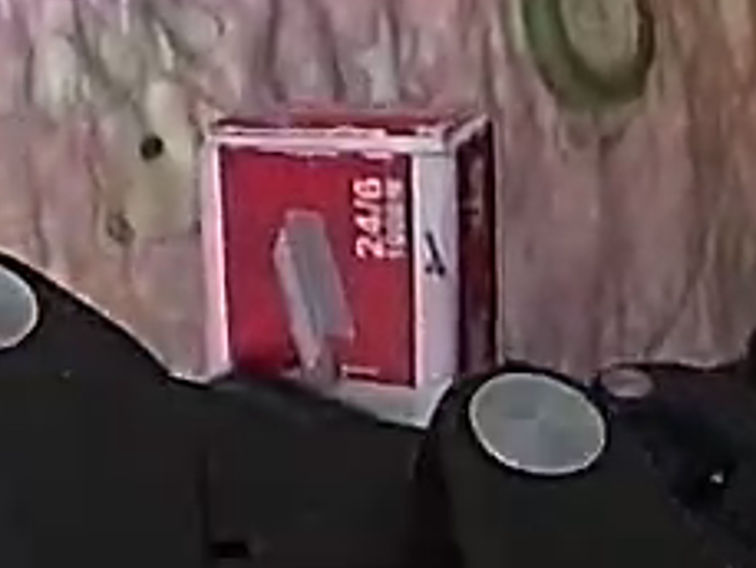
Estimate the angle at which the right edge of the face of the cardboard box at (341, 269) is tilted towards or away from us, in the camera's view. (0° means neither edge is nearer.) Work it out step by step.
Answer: Normal (right, down, forward): [-0.47, 0.39, -0.79]
Result: 32 deg towards us
